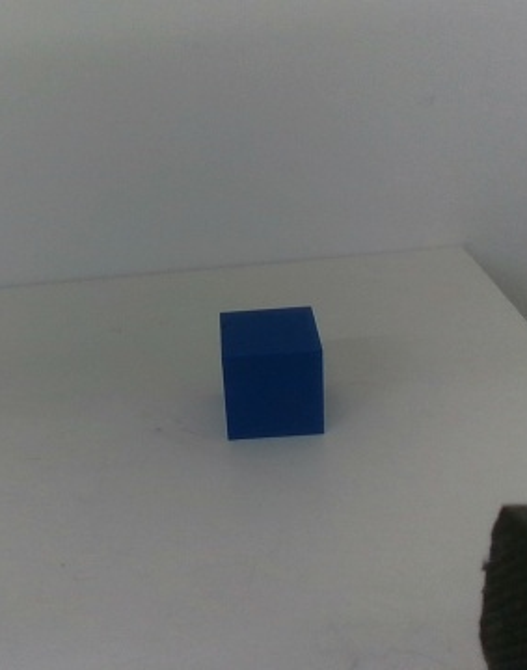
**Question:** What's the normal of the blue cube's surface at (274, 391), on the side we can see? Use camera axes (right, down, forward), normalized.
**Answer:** x=0.08, y=0.49, z=-0.87

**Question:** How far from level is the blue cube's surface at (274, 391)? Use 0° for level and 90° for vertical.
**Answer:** 87 deg

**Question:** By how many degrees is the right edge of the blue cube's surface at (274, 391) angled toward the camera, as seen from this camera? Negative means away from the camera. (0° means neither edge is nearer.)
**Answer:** -6

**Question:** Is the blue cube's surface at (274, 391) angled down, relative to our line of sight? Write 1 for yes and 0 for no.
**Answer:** 1

